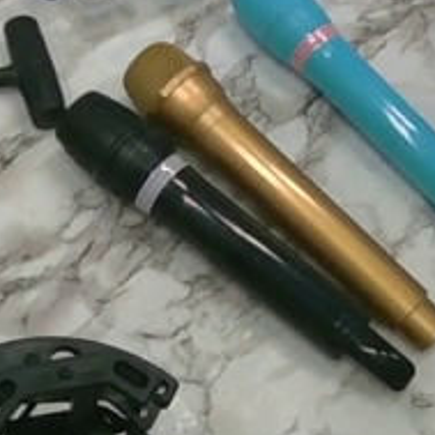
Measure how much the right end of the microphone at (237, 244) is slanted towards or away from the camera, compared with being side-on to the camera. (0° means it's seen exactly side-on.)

towards by 4 degrees

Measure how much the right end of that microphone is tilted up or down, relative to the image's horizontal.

down by 39 degrees

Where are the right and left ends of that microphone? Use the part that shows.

(408, 383) and (69, 107)

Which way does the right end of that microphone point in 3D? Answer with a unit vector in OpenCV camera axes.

x=0.77, y=0.63, z=-0.11

